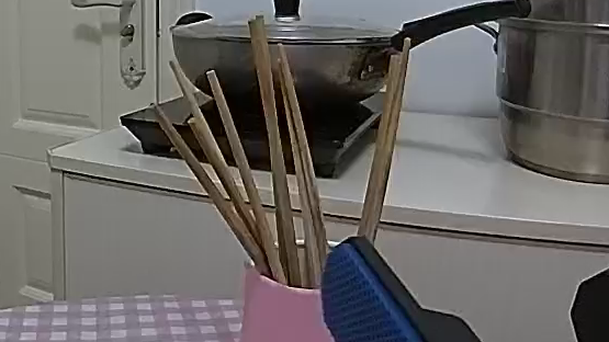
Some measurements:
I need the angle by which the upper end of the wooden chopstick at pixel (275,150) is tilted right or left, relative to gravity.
10 degrees left
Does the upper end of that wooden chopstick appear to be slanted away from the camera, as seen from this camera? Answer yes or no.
no
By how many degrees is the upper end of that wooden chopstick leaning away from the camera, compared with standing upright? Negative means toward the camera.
-3
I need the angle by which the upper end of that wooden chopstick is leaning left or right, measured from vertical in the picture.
8 degrees left
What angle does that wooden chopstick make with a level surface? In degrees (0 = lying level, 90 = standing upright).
80 degrees
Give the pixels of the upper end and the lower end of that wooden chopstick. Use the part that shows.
(255,15) and (291,286)
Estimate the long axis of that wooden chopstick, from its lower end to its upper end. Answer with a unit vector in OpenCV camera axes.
(-0.12, -0.94, -0.32)
